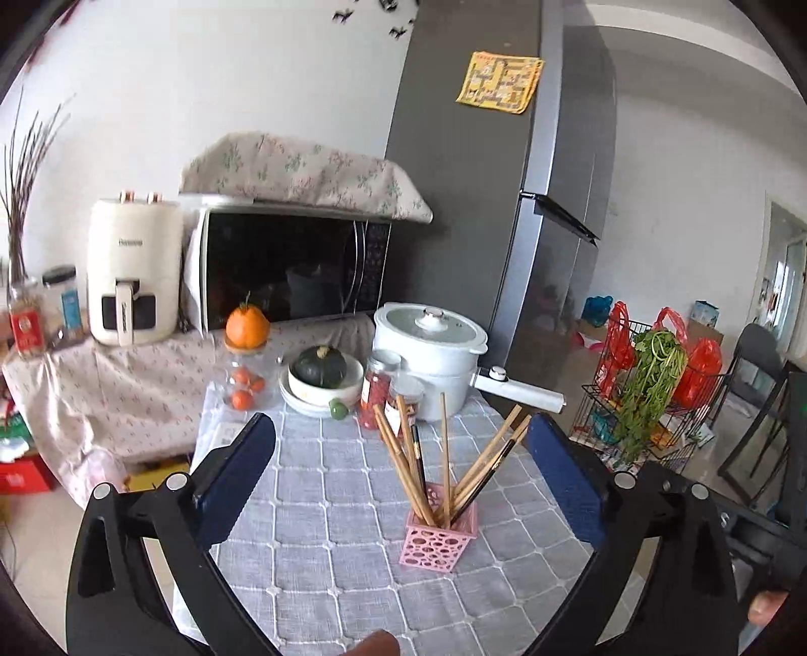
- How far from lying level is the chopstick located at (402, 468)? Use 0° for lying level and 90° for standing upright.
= 47°
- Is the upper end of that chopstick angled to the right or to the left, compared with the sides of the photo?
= left
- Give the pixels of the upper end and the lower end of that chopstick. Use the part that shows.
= (374, 405) and (431, 529)
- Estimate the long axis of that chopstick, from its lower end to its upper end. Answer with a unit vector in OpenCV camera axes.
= x=-0.39, y=-0.91, z=0.13
